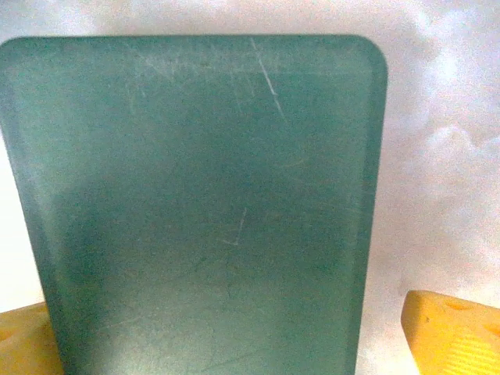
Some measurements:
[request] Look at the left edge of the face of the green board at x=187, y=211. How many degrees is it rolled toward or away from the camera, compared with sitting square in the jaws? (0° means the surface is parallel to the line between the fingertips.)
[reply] Toward by 5 degrees.
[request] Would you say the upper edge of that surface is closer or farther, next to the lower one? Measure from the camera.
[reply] Closer.
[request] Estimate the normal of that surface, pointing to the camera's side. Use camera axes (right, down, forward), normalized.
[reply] [0.09, 0.28, -0.96]
